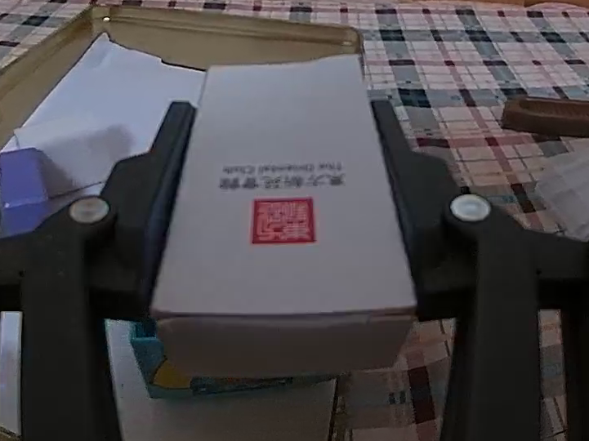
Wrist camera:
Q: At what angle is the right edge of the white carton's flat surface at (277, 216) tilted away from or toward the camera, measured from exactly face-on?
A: 5° toward
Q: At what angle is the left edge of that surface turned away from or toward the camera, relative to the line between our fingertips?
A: 4° away
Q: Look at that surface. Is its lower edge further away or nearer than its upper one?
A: nearer
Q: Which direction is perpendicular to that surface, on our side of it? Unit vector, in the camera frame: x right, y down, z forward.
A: (-0.04, -0.65, -0.76)
